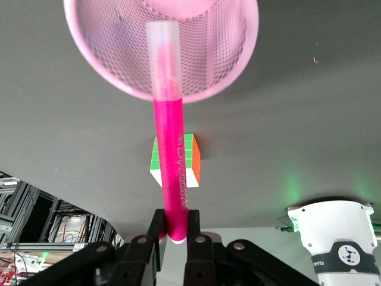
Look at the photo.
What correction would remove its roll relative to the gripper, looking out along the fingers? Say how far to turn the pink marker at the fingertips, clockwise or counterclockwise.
turn it clockwise by 1 degree
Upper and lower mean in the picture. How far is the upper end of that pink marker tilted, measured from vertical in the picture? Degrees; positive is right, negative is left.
-4
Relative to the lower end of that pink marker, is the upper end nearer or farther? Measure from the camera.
nearer
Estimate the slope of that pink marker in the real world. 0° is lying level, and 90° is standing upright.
36 degrees
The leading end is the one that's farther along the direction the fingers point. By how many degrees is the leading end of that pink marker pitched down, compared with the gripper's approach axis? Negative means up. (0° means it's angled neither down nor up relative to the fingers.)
74
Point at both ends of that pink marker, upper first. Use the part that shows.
(162,21) and (177,243)
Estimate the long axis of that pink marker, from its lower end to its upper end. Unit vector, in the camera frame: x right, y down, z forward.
(-0.03, -0.94, -0.34)
